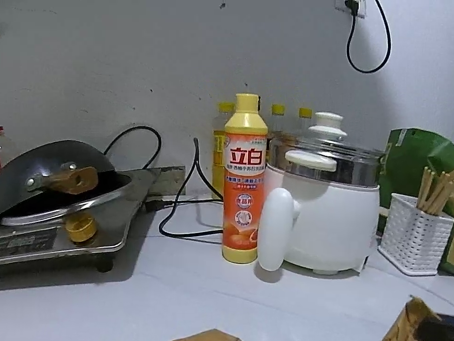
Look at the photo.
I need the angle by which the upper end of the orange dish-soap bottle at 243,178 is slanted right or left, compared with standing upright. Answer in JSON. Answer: {"direction": "right", "degrees": 1}
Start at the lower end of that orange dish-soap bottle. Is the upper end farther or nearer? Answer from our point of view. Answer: Nearer.
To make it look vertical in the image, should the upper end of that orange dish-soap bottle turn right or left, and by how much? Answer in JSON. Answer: {"turn": "left", "degrees": 4}
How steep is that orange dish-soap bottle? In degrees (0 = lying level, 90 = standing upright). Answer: 88 degrees.
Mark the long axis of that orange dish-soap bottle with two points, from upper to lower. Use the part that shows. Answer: 248,93 and 237,264
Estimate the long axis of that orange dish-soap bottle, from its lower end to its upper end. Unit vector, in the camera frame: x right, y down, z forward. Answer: (0.04, -0.99, -0.16)
